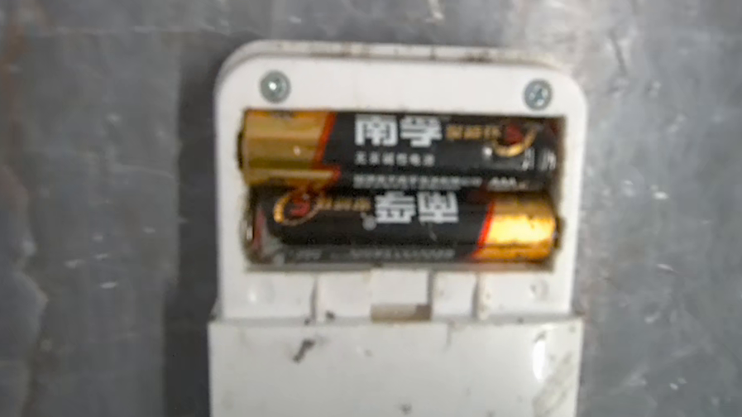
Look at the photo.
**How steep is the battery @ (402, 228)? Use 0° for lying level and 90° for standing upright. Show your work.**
Ends: right (558, 227); left (249, 228)
Axis, left to right (right, down, forward): (1.00, 0.00, 0.09)
Up: (0.15, 0.29, -0.94)
Result: 4 degrees

